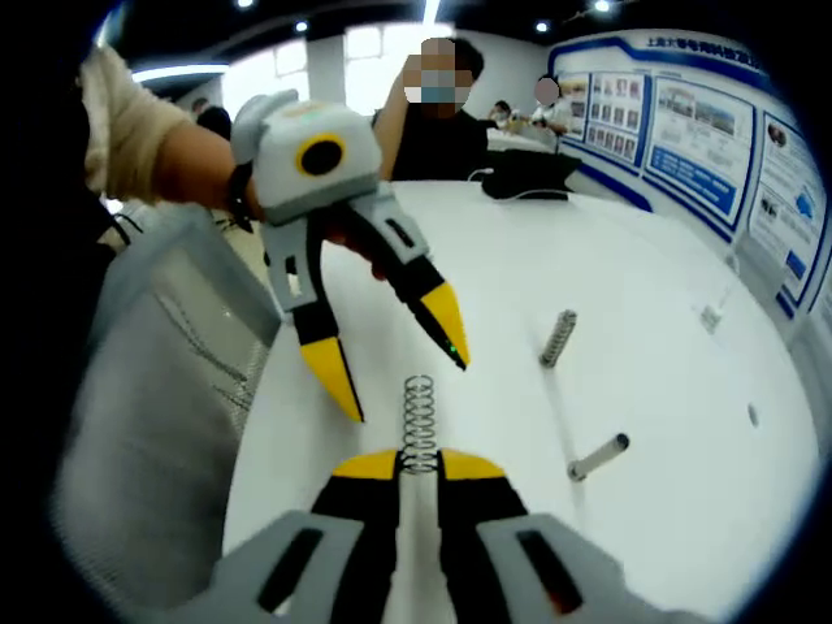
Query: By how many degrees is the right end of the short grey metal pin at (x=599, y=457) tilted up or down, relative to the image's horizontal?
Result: 34° up.
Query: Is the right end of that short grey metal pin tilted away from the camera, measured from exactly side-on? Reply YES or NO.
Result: NO
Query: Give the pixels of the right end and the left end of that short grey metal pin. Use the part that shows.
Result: (x=627, y=437) and (x=569, y=476)
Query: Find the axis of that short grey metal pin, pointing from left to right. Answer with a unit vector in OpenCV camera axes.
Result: (0.00, -0.74, -0.68)
